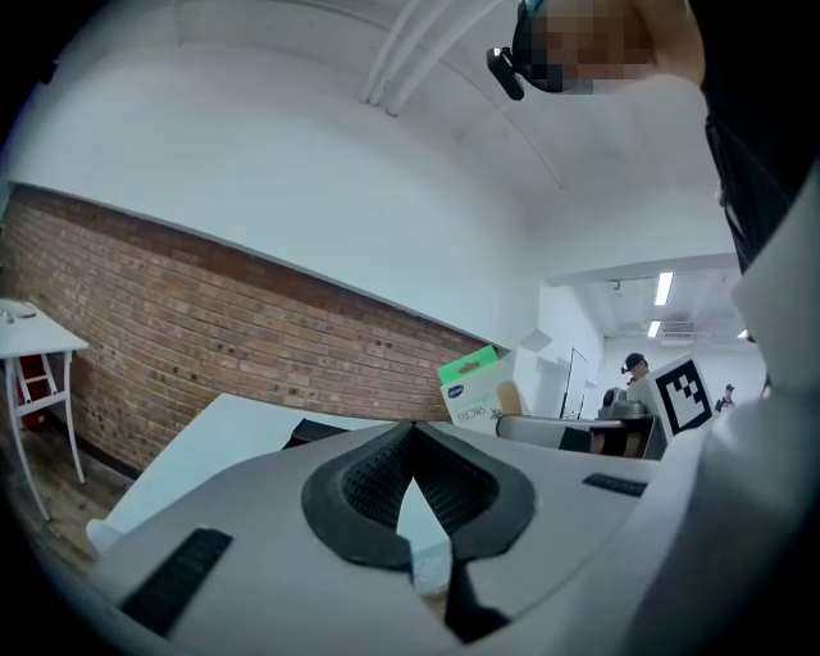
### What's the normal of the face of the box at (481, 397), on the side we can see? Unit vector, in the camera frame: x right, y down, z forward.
[-0.32, -0.44, -0.84]

